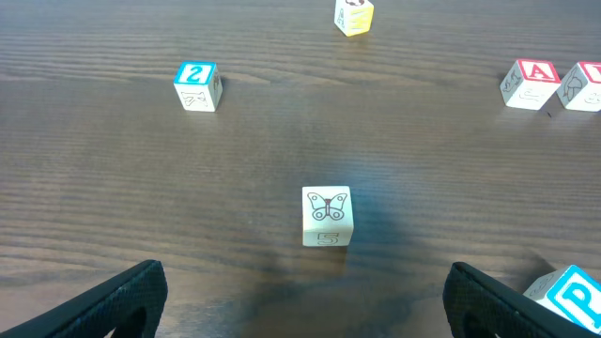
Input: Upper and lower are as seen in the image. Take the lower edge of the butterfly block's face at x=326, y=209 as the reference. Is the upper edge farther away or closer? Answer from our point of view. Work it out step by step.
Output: Normal (right, down, forward): x=-0.02, y=-0.53, z=-0.85
Result: farther away
